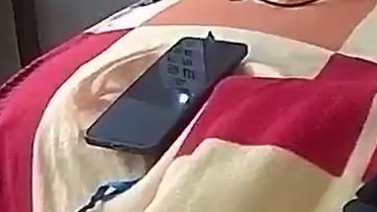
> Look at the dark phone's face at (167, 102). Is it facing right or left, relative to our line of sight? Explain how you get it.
Normal (right, down, forward): x=-0.17, y=-0.82, z=-0.54
Result: Left.
